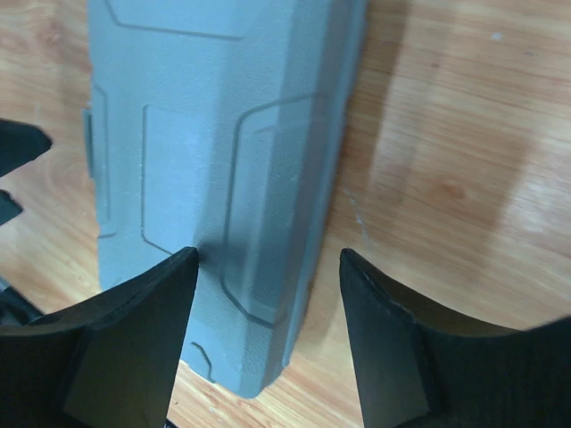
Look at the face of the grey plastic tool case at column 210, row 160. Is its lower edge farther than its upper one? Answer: Yes
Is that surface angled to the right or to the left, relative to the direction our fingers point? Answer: Left
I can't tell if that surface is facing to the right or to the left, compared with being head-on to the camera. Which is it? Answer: Left
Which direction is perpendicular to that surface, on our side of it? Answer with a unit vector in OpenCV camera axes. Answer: [-0.45, 0.24, -0.86]
